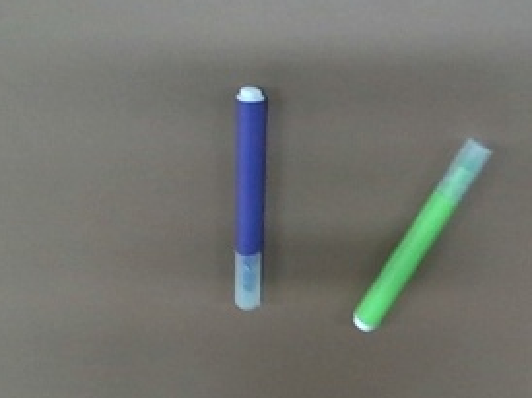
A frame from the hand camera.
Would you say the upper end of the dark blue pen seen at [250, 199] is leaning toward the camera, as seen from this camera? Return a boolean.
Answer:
True
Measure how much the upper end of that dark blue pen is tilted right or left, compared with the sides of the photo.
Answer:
Right by 1 degree
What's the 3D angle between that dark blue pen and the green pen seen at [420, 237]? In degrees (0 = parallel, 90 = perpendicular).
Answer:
27 degrees
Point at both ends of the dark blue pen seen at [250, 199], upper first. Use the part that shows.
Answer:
[253, 88] and [247, 309]
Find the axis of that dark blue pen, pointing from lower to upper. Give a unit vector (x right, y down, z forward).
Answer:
[0.03, -0.93, -0.35]
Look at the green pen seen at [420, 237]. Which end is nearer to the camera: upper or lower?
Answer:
Upper
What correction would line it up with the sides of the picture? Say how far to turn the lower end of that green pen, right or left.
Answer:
Turn it right by 34 degrees
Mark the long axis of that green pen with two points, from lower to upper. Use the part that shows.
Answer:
[359, 328] and [481, 144]
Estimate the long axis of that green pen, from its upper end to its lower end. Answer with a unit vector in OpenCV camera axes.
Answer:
[-0.48, 0.83, 0.30]
